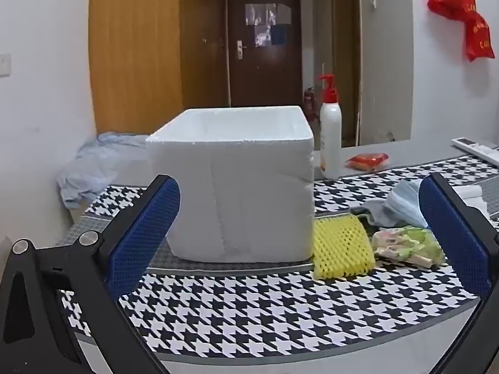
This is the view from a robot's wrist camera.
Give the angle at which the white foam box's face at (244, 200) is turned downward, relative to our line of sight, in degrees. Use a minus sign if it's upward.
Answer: 30
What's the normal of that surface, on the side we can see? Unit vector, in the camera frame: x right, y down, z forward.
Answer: x=-0.06, y=0.45, z=-0.89
